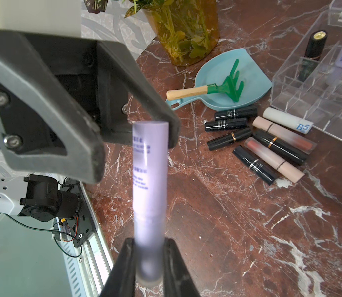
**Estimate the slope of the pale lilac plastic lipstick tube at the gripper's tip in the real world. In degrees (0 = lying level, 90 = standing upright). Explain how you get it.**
Ends: upper (150, 121); lower (148, 286)
Axis, lower to upper (right, down, forward): [0.03, -0.98, -0.19]
Up: [-0.39, -0.38, -0.84]
Result: 31 degrees

